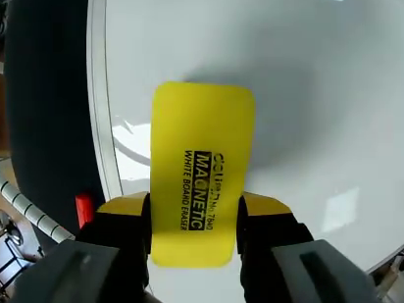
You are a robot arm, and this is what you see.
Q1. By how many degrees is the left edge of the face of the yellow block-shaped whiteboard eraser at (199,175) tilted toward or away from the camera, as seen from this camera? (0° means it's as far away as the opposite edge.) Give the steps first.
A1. Normal (right, down, forward): x=0.11, y=0.22, z=-0.97
Result: 6° toward.

